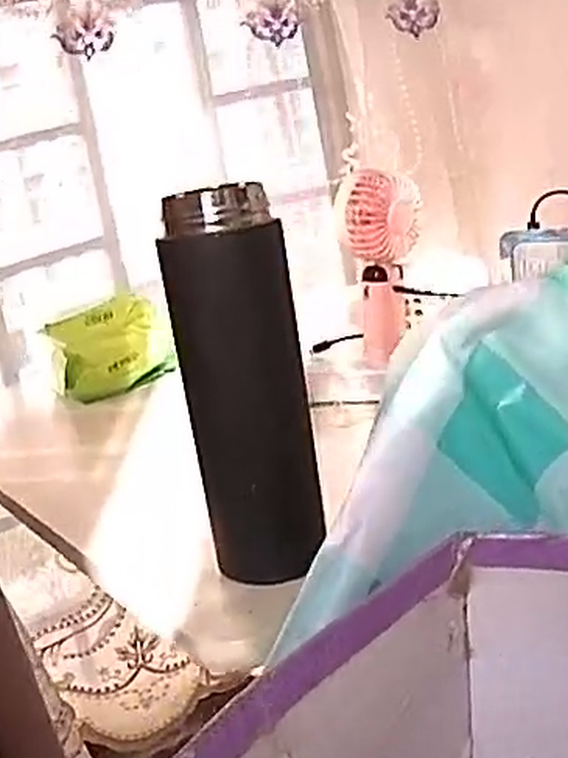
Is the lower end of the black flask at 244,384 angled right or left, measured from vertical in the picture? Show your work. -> Ends: lower 280,584; upper 206,186
Result: right
